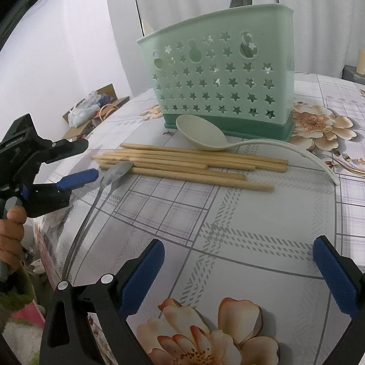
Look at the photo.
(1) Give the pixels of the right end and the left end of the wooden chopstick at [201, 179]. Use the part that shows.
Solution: [274, 189] and [130, 169]
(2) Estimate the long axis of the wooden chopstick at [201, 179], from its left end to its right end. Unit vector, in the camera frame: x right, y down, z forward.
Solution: (0.84, 0.13, -0.53)
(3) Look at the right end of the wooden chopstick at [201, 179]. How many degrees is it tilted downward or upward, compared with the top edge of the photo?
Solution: Down by 8°
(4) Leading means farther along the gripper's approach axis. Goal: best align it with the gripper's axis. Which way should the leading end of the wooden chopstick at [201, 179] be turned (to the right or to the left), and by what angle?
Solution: Turn it right by 73°
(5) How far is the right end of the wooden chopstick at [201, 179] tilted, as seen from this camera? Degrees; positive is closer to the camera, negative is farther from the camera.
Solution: 31
